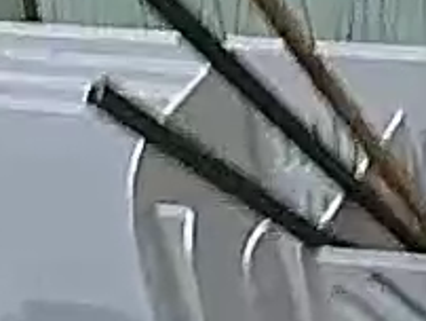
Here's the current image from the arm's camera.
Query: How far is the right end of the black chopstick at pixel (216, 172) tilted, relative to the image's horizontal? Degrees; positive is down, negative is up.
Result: 33
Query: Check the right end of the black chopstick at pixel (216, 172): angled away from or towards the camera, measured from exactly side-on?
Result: away
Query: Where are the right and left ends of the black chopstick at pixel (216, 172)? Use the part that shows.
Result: (344, 254) and (90, 87)
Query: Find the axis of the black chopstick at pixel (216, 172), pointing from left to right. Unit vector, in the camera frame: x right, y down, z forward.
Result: [0.71, 0.47, 0.52]
